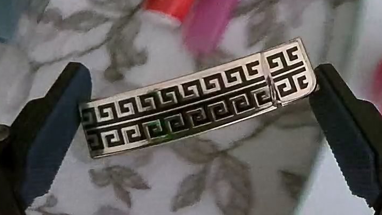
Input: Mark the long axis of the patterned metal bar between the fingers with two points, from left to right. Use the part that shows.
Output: (83, 133) and (310, 61)
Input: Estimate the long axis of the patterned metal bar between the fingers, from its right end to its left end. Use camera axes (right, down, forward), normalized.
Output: [-0.95, 0.31, 0.03]
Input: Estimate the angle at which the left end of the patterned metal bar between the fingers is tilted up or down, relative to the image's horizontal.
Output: down by 18 degrees
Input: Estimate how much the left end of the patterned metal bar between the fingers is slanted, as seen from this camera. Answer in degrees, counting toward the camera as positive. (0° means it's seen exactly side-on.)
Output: 0
